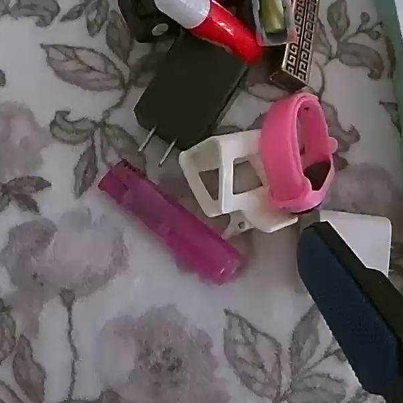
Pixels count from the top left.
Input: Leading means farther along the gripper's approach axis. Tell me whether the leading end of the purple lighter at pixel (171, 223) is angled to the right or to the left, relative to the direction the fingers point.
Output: Left.
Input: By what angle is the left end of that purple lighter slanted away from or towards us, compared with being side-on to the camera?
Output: Away by 2 degrees.
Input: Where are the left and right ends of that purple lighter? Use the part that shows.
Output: (109, 169) and (233, 276)
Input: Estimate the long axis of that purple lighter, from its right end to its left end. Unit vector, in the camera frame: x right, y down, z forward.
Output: x=-0.76, y=-0.65, z=0.01
